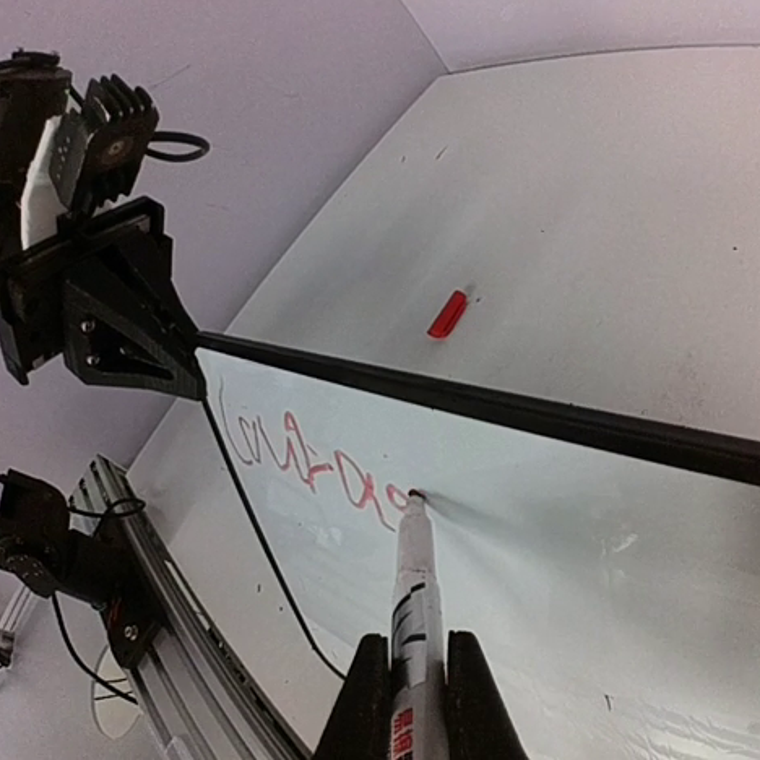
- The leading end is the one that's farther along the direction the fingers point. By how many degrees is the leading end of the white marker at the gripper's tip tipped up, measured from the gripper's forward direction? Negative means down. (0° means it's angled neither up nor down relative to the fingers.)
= -10
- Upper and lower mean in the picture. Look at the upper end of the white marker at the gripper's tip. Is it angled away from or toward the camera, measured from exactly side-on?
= Away
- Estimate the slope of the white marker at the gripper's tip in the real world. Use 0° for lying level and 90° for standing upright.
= 29°
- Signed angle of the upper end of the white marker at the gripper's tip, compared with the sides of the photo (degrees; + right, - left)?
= 0
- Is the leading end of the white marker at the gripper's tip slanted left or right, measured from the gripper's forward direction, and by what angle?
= Left by 1°
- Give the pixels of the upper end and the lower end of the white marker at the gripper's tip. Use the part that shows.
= x=415, y=491 and x=417, y=759
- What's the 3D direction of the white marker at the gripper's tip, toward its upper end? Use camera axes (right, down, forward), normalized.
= [0.06, -0.30, 0.95]
